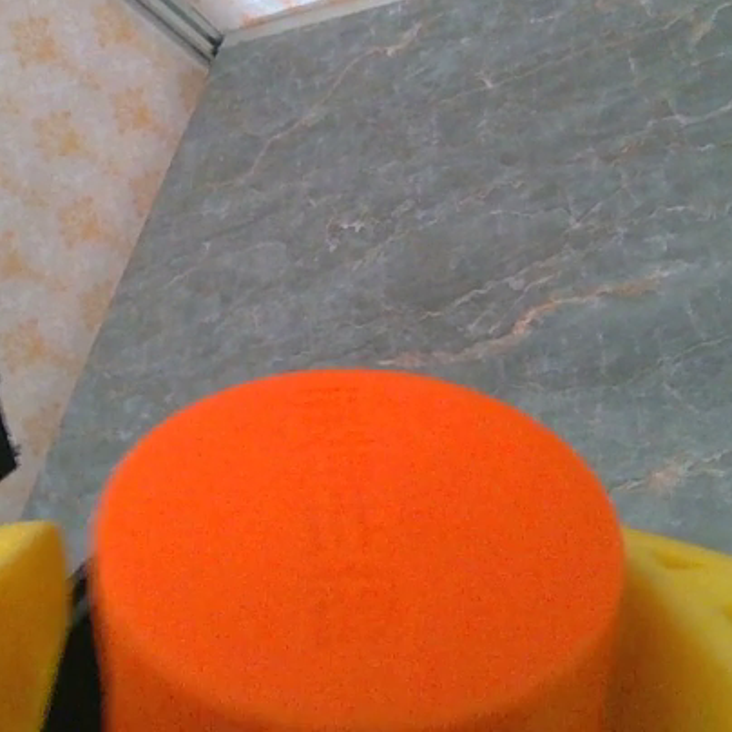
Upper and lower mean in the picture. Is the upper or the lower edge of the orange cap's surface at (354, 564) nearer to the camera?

Lower.

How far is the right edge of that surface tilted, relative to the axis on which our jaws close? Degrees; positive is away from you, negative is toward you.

1

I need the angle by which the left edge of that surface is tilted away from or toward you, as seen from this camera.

3 degrees toward.

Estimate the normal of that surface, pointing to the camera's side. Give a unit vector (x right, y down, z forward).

x=0.04, y=-0.81, z=-0.58

